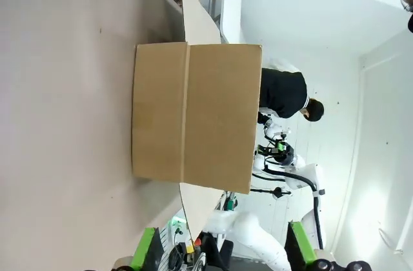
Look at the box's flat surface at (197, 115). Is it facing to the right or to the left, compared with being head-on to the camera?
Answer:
Left.
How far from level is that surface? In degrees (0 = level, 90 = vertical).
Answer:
89°.
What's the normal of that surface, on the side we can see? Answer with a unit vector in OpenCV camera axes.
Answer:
x=-0.26, y=0.13, z=-0.96
